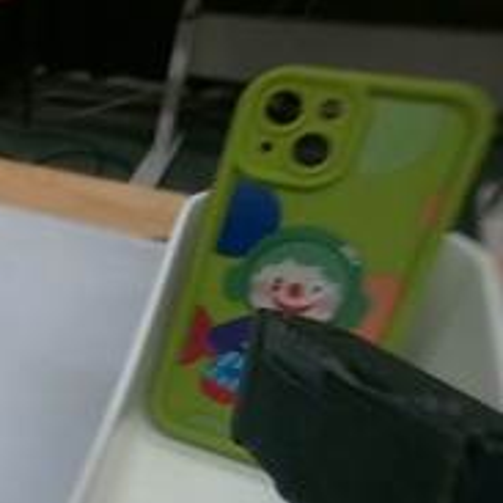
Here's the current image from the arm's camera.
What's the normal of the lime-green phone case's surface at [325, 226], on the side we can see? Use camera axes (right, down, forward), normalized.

(0.06, 0.13, -0.99)

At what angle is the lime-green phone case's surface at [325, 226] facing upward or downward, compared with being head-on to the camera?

Down by 5 degrees.

